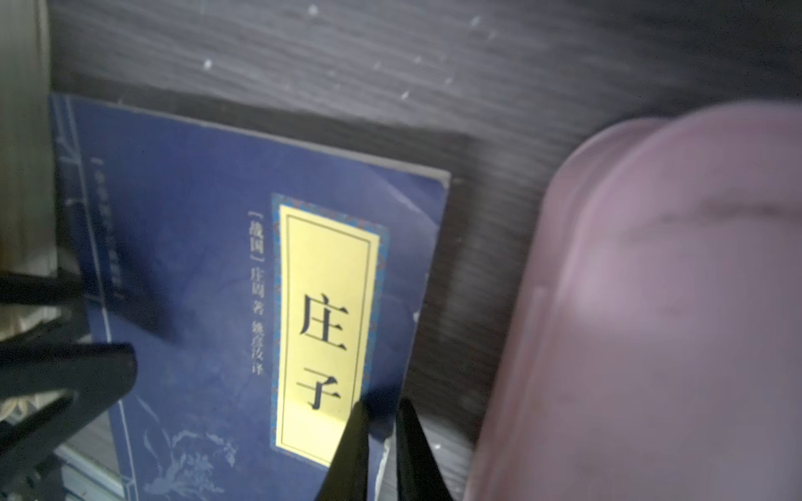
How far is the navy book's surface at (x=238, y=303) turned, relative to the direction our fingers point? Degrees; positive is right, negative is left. -12
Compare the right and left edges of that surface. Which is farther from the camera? left
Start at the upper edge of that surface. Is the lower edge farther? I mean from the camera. yep
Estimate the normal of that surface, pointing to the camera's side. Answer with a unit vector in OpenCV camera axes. x=-0.18, y=0.29, z=-0.94
